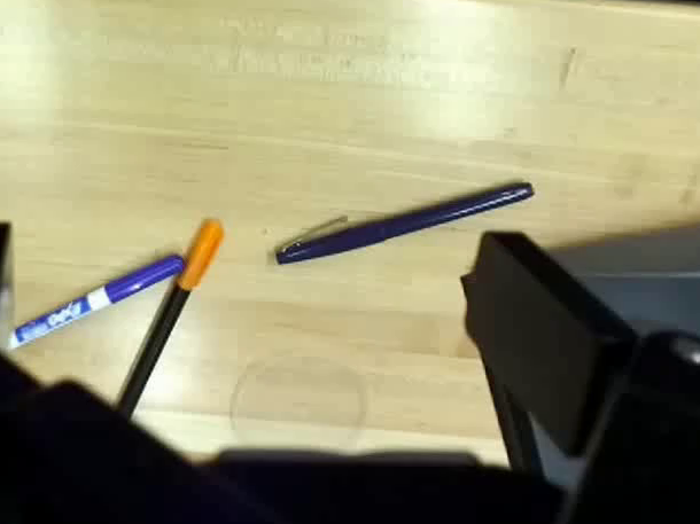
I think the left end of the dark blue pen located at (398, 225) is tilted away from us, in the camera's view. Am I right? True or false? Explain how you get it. Ends: left (275, 259); right (533, 188)
Axis, right to left (right, down, forward): x=-0.94, y=0.28, z=-0.21
Result: False
